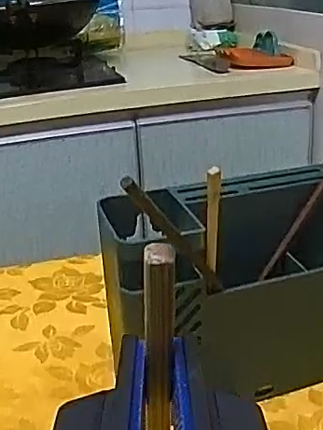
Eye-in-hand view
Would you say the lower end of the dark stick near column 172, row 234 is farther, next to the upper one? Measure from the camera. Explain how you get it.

Ends: lower column 222, row 289; upper column 122, row 178
Axis, upper to lower (right, down, forward): [0.45, 0.51, 0.73]
Result: Yes.

